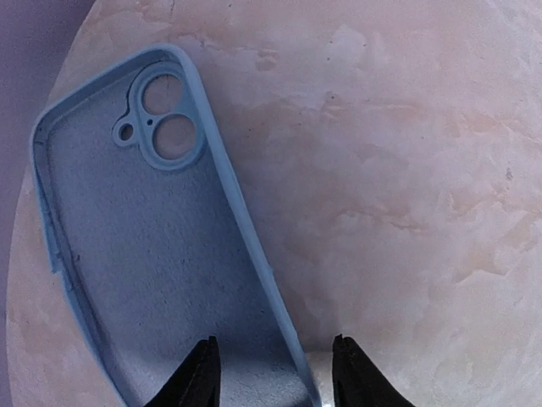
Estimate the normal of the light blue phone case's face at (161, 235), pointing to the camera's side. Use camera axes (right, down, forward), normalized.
x=-0.03, y=0.01, z=-1.00
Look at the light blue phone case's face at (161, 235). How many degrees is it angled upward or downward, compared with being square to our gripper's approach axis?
26 degrees upward
